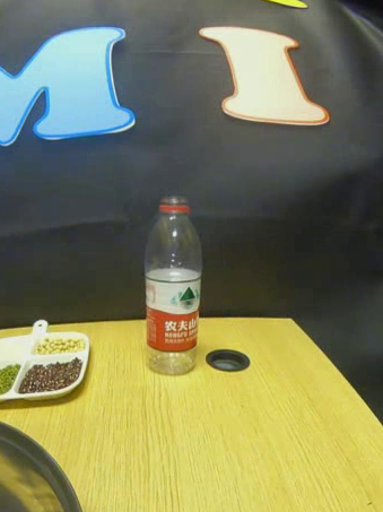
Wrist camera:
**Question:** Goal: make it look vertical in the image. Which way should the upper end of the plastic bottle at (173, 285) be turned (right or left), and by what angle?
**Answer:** turn it left by 2°

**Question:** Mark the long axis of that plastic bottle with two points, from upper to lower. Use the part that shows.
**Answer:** (174, 197) and (169, 373)

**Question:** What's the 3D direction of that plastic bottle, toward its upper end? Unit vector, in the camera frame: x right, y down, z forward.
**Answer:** x=0.04, y=-1.00, z=0.00

